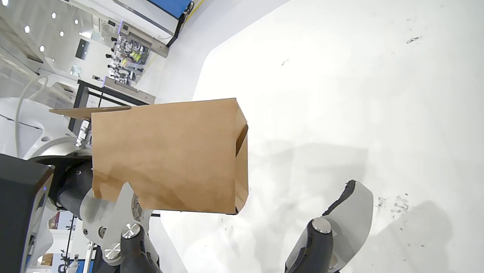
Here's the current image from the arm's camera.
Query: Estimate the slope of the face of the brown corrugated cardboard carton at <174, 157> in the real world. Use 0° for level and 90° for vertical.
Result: 44°.
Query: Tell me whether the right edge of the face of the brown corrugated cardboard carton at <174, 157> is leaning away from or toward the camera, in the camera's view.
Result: Toward.
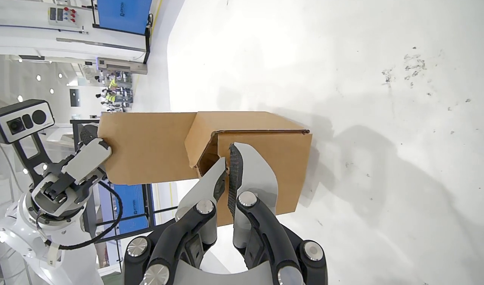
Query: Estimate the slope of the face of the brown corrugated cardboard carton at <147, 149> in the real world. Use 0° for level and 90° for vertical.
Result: 68°.
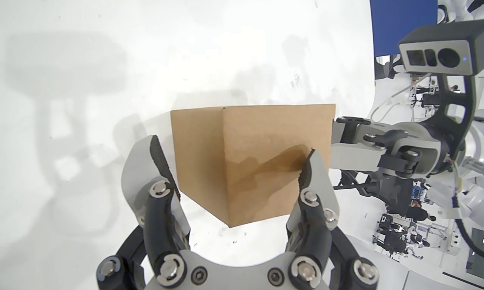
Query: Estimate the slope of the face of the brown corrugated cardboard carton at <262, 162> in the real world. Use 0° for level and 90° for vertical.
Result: 16°.
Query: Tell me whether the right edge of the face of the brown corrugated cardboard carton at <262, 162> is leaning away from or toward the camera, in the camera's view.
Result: Away.
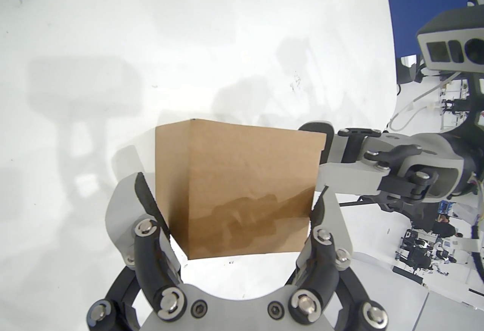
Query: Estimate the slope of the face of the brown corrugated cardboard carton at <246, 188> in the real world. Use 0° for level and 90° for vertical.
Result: 21°.
